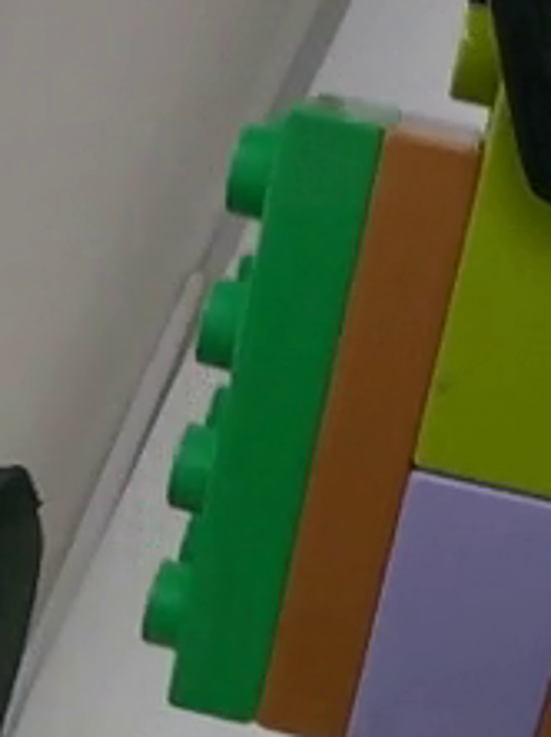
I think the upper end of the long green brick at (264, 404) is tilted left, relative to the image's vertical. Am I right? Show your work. Ends: upper (327, 102); lower (200, 713)
Result: No
